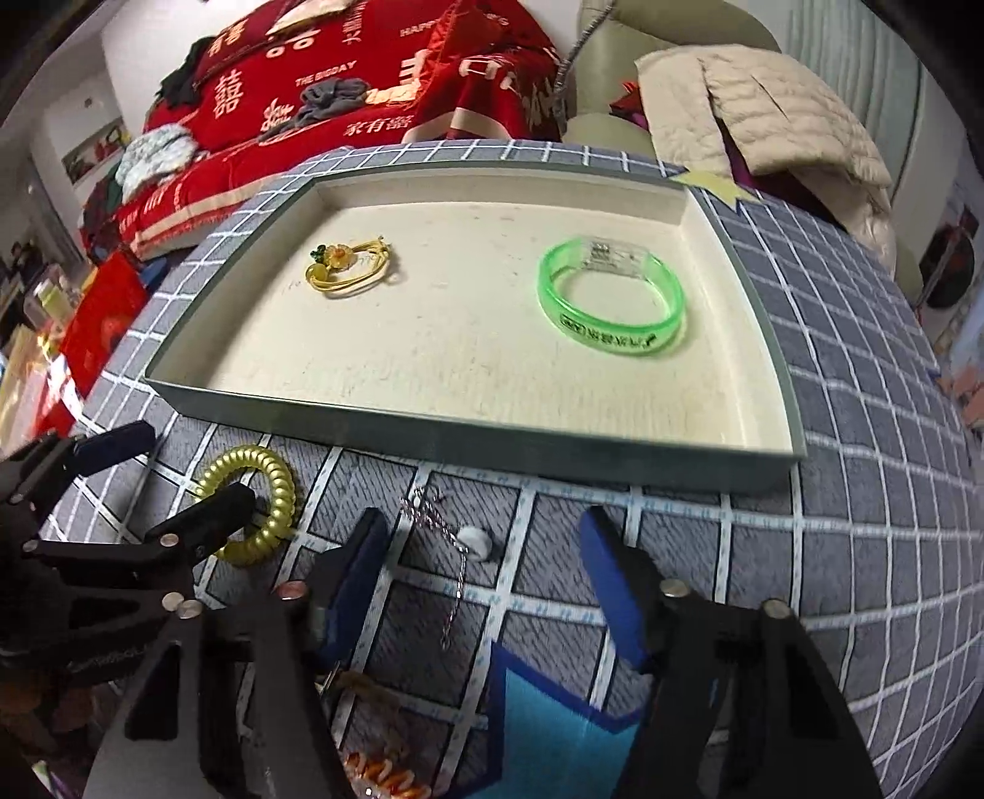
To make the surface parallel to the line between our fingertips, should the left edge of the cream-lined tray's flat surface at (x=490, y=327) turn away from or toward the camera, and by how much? Turn it 4° toward the camera
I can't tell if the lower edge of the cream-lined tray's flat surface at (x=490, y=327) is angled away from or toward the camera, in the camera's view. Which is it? Toward
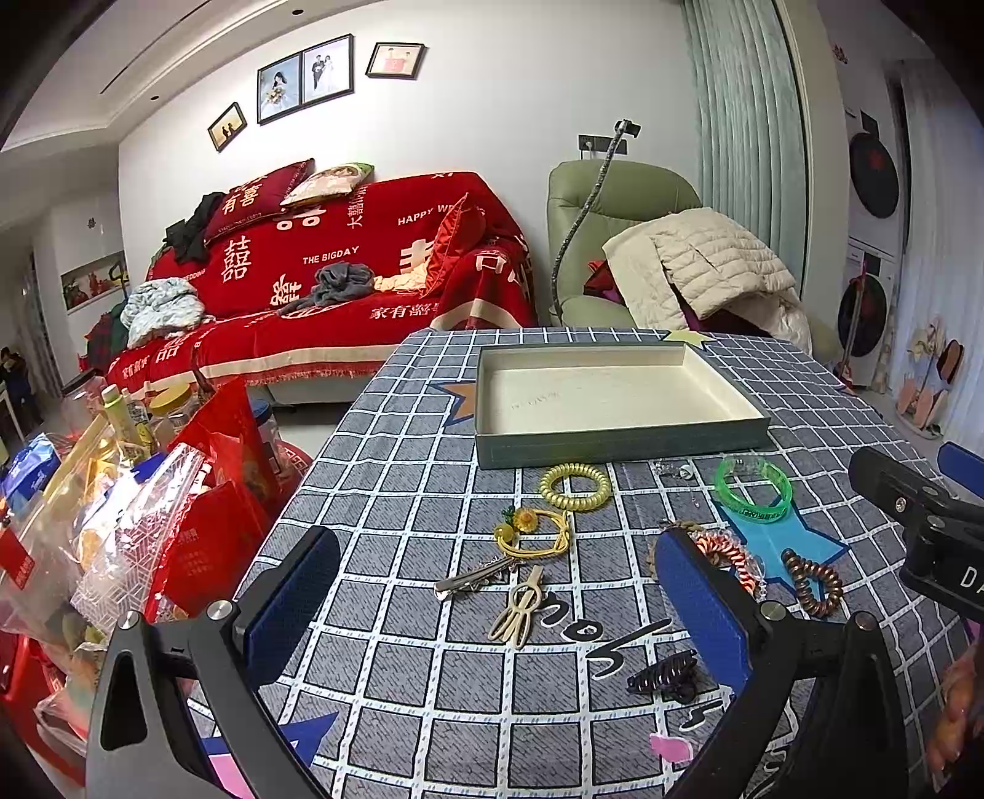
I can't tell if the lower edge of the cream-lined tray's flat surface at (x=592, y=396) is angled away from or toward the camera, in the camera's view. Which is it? Toward
